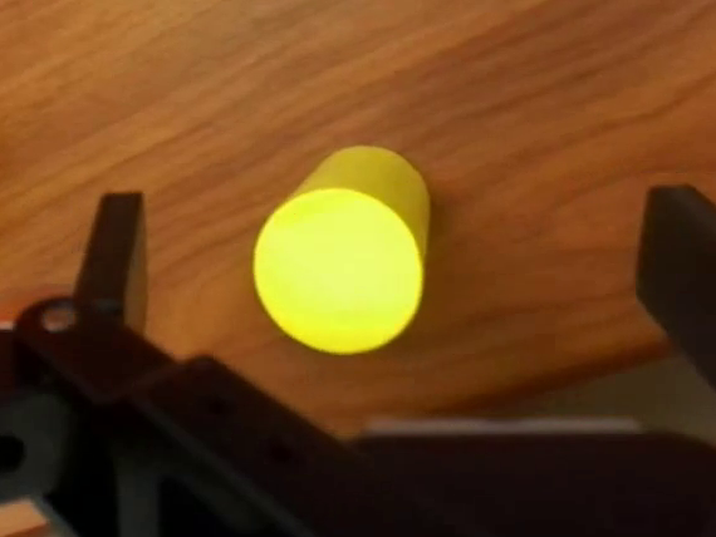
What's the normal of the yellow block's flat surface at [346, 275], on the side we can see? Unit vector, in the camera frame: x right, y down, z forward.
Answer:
[-0.13, 0.32, -0.94]
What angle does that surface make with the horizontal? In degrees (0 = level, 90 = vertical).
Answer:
3 deg
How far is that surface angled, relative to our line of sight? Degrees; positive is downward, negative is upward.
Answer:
20
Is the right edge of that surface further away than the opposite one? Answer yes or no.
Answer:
No
